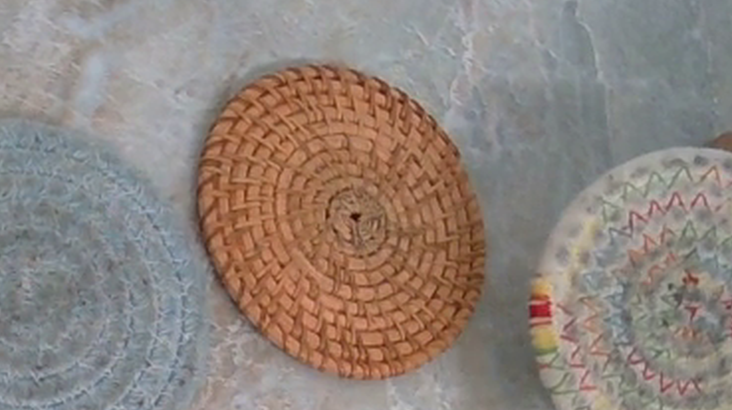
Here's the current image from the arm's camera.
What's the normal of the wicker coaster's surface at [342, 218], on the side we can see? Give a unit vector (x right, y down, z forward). [0.55, -0.39, -0.74]
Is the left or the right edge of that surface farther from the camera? right
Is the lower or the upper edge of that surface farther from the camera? upper
